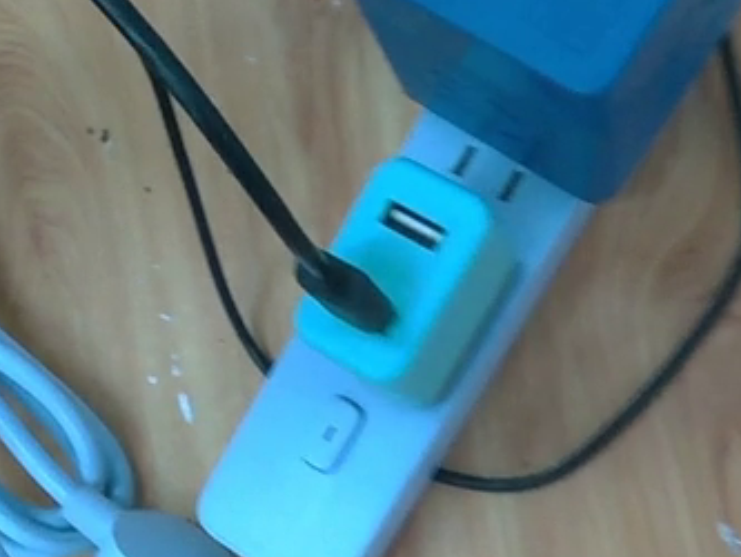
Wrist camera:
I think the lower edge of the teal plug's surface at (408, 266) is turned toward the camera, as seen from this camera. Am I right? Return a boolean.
True

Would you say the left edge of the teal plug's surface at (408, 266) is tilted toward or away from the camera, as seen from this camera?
Away

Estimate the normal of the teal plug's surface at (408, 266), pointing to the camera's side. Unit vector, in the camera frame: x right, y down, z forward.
(-0.23, -0.27, -0.93)

